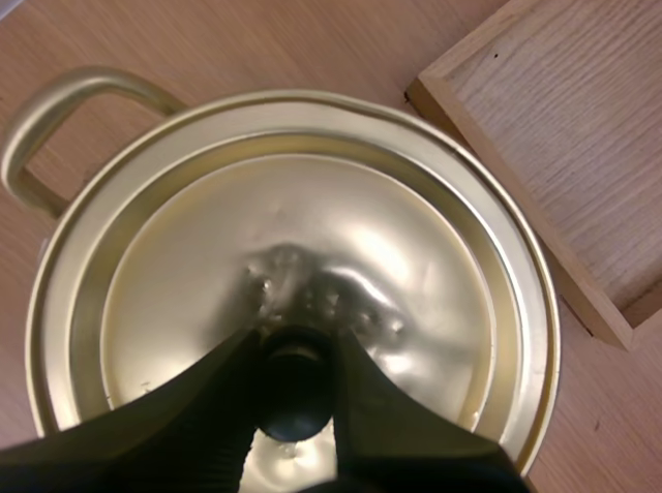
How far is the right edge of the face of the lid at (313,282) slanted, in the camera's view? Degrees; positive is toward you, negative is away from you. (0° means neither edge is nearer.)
3
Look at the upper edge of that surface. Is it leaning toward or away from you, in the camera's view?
Toward me.
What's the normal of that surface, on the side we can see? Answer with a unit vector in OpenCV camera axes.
x=0.00, y=0.09, z=-1.00
